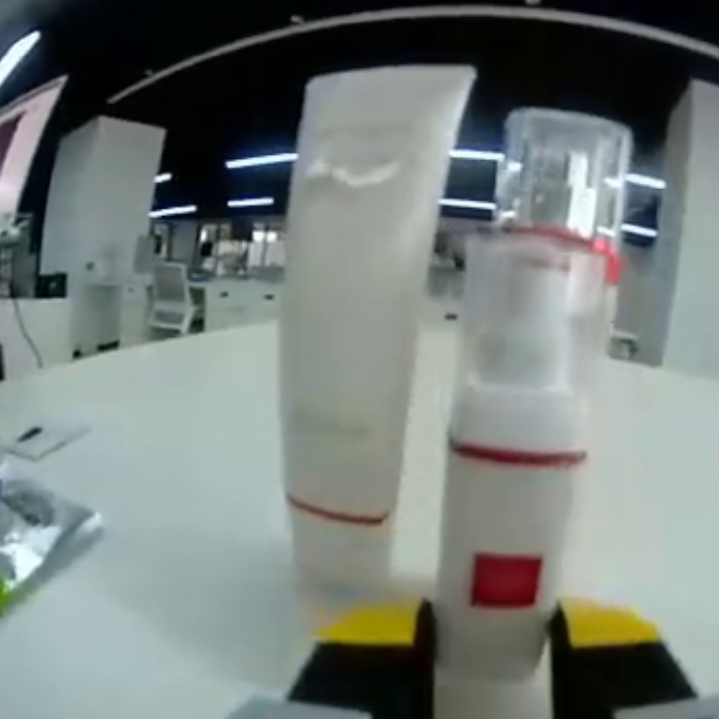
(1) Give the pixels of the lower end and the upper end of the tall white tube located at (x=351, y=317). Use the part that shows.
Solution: (x=348, y=585) and (x=392, y=55)
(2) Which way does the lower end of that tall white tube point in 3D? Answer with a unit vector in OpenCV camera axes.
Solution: [-0.06, 0.99, 0.13]
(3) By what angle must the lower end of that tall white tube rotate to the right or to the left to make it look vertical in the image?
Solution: turn it to the right by 5°
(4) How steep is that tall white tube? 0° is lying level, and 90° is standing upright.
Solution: 87°
